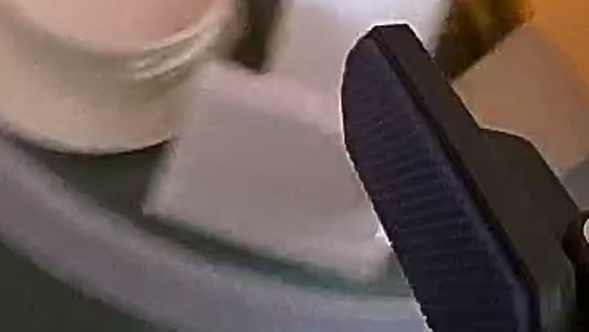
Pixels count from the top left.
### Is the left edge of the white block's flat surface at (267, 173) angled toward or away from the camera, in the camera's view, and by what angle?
6° toward

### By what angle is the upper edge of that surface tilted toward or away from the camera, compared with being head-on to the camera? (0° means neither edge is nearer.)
4° toward

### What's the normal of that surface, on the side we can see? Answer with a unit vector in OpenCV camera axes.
[0.12, 0.07, -0.99]

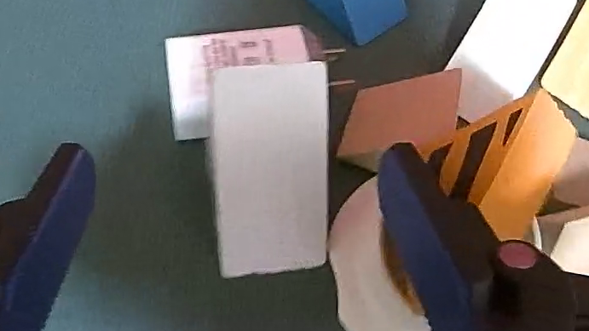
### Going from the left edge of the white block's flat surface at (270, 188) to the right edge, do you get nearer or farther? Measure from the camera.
farther

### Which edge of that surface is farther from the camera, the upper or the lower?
lower

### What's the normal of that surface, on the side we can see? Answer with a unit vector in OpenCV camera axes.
[0.24, 0.35, -0.91]

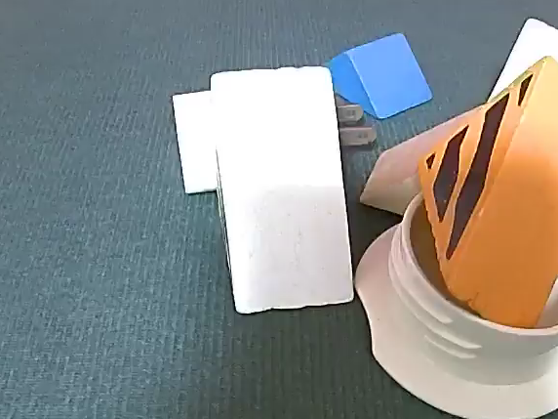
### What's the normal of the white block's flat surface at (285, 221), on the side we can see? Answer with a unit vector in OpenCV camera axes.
[0.14, 0.00, -0.99]

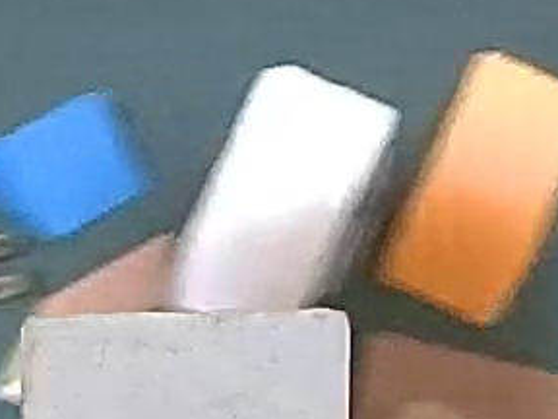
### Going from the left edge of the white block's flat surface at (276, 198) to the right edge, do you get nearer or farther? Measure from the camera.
nearer

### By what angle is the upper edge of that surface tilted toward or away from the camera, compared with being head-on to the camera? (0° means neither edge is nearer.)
8° away

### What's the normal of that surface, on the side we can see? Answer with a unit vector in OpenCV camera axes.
[-0.20, -0.12, -0.97]

